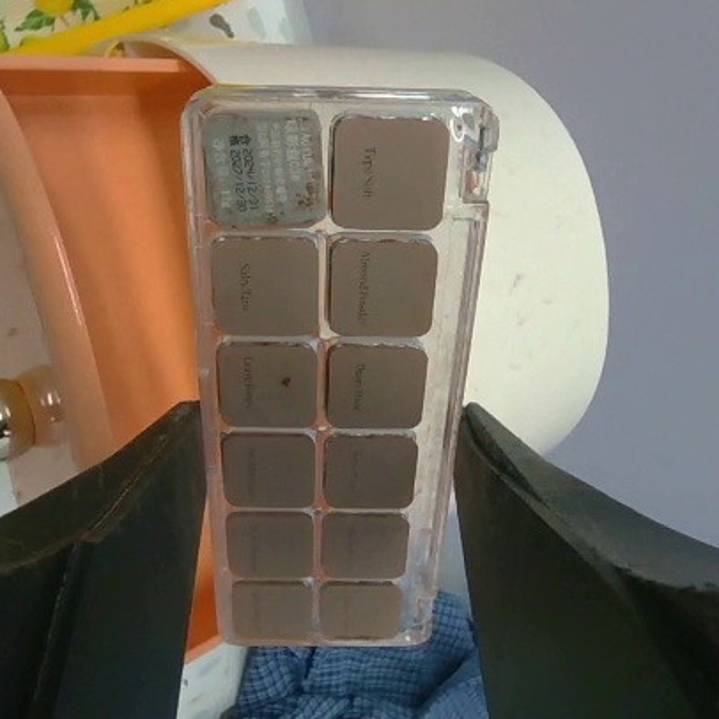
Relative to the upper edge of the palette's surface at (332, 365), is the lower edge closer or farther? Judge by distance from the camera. Farther.
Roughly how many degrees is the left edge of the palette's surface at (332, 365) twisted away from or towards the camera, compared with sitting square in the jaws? Towards by 1 degree.
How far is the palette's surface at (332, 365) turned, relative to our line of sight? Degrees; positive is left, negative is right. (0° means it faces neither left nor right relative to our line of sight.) 0
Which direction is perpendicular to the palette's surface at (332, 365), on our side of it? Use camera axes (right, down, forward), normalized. x=0.04, y=0.50, z=-0.86
